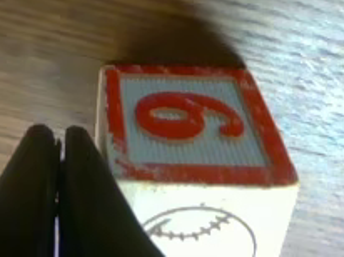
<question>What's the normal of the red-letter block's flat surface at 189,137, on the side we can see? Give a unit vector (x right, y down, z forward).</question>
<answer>x=0.17, y=-0.66, z=-0.73</answer>
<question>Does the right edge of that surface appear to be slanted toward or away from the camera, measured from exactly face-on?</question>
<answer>away</answer>
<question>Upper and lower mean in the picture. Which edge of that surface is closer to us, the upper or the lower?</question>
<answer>lower</answer>
